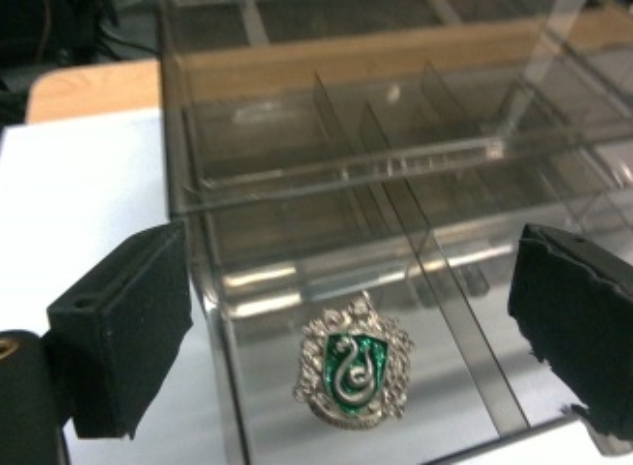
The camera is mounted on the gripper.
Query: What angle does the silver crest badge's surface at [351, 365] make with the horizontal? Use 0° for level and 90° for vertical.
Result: 43 degrees
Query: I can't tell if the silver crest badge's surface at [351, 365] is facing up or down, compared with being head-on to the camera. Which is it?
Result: down
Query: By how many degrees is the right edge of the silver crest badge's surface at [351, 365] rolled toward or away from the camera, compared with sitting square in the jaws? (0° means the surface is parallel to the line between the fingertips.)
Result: toward by 6 degrees
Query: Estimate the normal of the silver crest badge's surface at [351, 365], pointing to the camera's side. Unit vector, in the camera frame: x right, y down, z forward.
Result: [-0.10, 0.12, -0.99]
